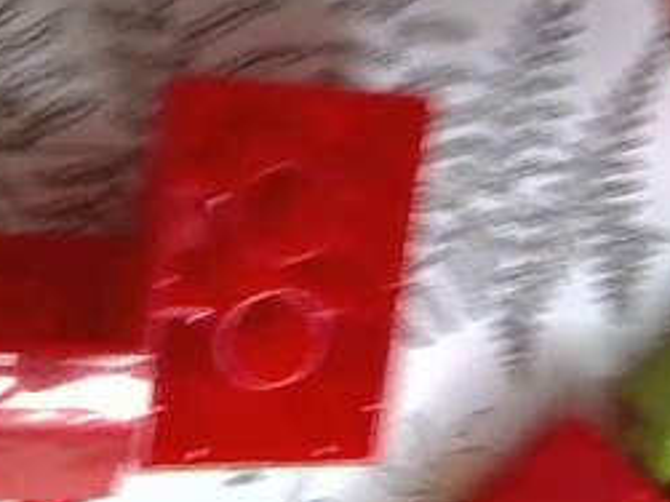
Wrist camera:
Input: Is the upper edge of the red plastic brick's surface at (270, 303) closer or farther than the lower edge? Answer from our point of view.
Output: closer
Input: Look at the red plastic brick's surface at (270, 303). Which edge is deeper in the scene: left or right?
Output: right
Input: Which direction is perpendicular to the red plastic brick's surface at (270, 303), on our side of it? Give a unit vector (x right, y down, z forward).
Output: (0.25, 0.30, -0.92)
